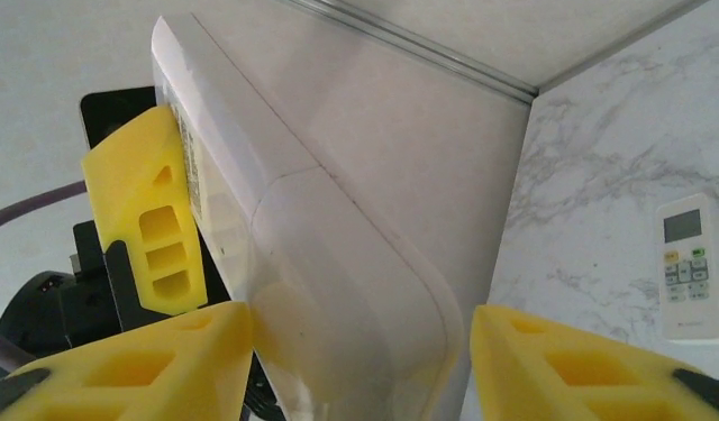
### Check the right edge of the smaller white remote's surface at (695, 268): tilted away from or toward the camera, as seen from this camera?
toward

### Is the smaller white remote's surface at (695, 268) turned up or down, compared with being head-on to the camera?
up

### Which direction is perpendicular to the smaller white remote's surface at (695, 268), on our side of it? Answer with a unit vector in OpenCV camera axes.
(-0.92, -0.35, -0.19)

